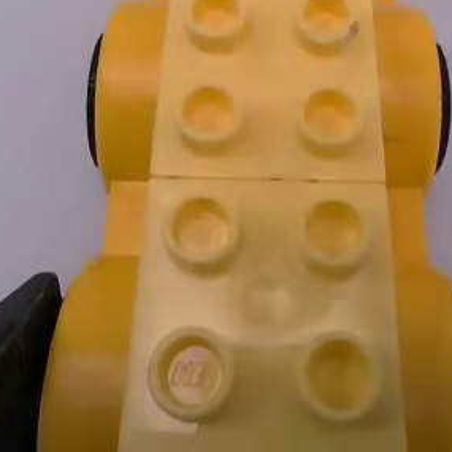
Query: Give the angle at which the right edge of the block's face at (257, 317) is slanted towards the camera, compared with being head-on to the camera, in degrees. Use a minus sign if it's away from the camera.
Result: 3
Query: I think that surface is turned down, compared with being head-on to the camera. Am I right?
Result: nope
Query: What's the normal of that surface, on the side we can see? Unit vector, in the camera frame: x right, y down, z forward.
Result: (-0.09, -0.29, -0.95)
